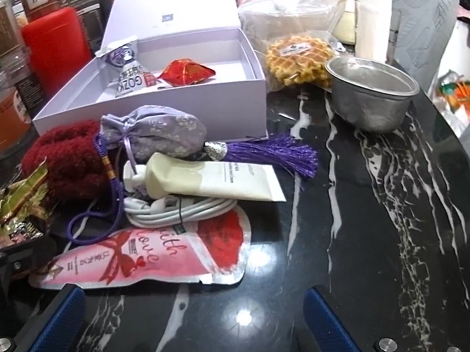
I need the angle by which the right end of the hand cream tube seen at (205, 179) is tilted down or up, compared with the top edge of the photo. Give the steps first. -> Ends: right (286, 187); left (123, 172)
Result: 5° down
